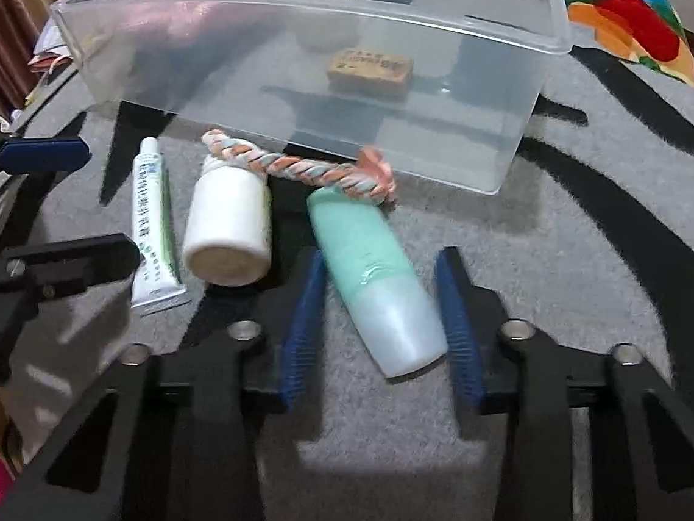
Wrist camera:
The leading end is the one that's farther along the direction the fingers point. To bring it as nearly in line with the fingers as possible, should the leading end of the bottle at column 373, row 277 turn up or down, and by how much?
turn it 36° down
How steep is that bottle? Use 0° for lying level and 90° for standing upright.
3°
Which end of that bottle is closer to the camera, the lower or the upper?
the lower end
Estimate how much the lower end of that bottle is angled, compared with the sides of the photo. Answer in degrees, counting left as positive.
-27
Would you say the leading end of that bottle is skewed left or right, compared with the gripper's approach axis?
left
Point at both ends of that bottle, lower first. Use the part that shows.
column 421, row 368 and column 327, row 185
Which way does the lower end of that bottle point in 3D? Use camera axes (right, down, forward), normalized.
(0.39, 0.82, -0.41)
